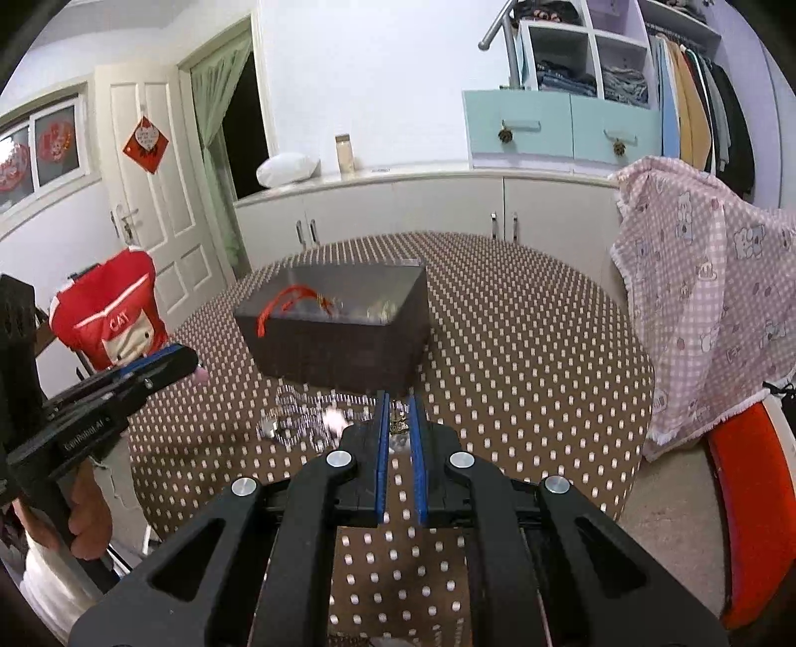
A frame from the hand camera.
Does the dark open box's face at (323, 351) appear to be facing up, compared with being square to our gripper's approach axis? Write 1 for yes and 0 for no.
0
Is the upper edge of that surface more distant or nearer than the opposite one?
nearer
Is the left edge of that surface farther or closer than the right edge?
farther
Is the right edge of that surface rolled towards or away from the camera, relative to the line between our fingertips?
towards the camera
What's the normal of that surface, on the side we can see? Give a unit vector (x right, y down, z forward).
x=-0.28, y=0.55, z=-0.78
